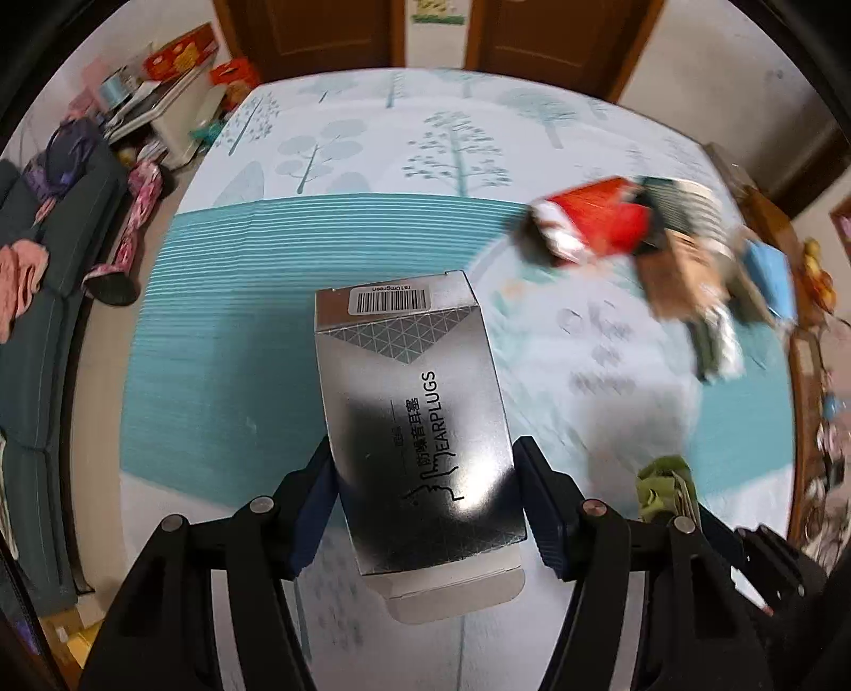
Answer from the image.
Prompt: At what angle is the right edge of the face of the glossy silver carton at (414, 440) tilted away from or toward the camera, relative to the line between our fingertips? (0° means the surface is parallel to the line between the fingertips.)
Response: Away by 1°.

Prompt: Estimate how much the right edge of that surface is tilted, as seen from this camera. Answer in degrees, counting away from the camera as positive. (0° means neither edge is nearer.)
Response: 1

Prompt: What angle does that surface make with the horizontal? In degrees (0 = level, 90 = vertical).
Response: 3°.

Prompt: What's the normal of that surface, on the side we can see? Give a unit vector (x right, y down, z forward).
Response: [0.04, -0.26, -0.97]

